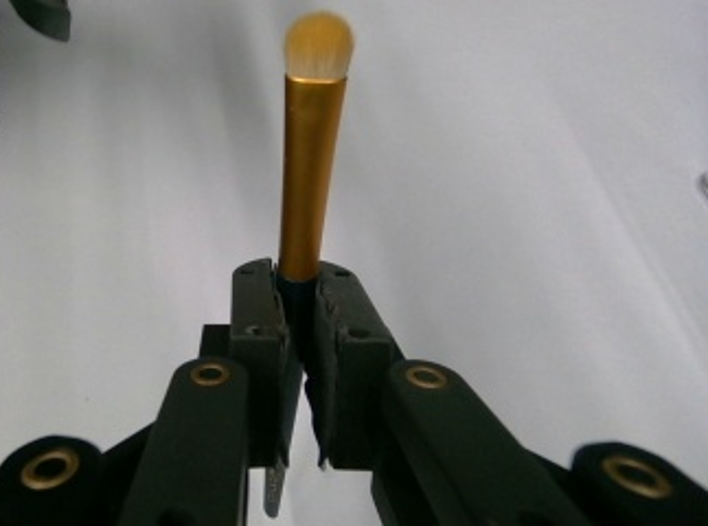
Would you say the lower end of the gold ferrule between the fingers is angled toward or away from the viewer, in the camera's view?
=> Away
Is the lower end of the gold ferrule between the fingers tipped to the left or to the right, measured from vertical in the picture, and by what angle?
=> 4 deg left
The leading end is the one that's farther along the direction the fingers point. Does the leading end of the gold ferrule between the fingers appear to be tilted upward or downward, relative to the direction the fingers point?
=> Down
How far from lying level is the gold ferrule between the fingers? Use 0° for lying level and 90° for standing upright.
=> 65 deg
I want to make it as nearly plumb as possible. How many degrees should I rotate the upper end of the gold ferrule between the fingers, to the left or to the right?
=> Turn it 5 deg left
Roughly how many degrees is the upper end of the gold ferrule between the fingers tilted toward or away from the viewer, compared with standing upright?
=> 24 deg away
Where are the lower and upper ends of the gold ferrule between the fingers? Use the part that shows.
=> x=299, y=280 and x=314, y=78
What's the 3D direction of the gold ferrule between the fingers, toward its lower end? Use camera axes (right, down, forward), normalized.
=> (-0.13, 0.74, 0.66)
